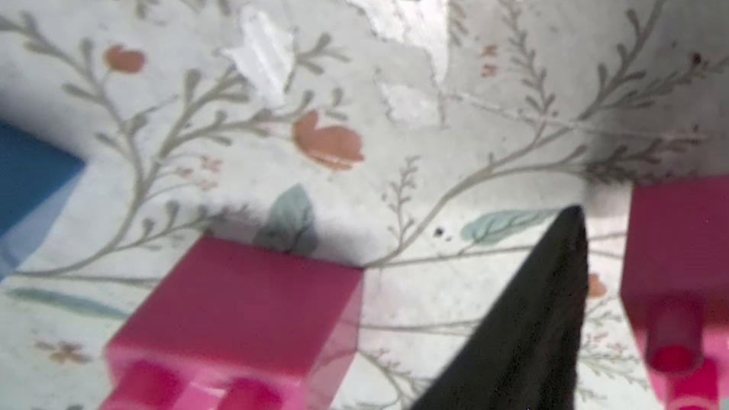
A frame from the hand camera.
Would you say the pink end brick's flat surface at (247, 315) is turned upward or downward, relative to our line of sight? Up
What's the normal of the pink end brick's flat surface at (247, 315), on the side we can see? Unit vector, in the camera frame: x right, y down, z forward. [-0.03, -0.59, -0.81]
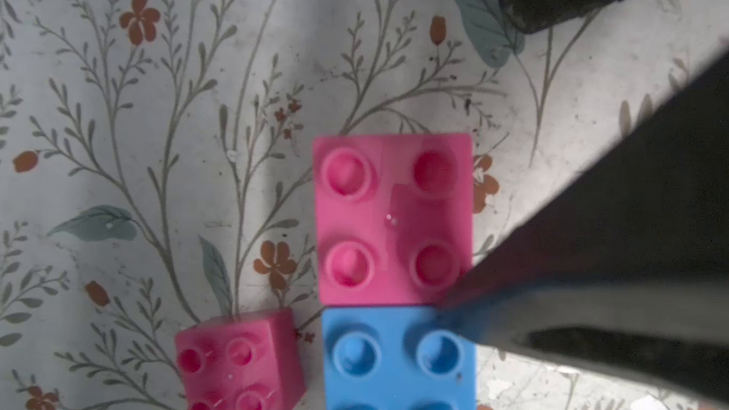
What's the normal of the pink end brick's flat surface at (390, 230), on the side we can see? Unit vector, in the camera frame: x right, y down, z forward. [-0.16, -0.06, -0.99]
